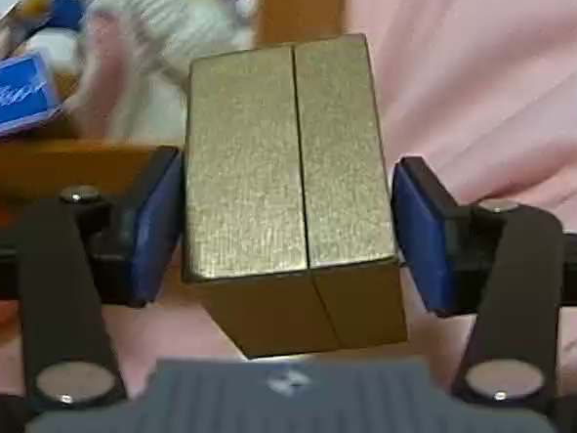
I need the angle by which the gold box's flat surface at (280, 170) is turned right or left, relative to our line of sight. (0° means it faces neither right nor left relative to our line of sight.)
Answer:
left by 11 degrees
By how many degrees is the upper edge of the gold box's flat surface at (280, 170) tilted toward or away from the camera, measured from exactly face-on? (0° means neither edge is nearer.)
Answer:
away by 30 degrees
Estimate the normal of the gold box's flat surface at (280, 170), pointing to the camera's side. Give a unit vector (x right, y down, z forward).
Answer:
(-0.16, -0.43, -0.89)
